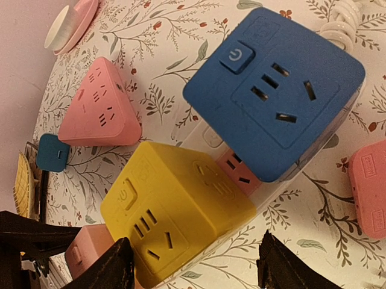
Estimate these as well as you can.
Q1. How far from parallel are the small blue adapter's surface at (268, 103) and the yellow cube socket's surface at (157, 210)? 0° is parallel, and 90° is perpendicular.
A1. 1 degree

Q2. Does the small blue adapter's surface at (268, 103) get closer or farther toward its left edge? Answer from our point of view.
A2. Farther

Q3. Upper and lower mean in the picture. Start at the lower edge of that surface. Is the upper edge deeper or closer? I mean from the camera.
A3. Deeper

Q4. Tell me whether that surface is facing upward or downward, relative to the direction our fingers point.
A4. Up

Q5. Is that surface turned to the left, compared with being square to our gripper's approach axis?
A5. Yep

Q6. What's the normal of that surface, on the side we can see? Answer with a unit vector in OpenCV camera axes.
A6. (-0.51, -0.14, -0.85)

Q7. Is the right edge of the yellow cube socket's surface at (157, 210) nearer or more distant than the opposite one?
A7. Nearer

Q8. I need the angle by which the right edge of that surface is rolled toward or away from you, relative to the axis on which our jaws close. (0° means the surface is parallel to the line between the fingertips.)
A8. Toward by 31 degrees

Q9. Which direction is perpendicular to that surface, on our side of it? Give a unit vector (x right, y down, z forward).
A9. (-0.52, -0.15, -0.84)

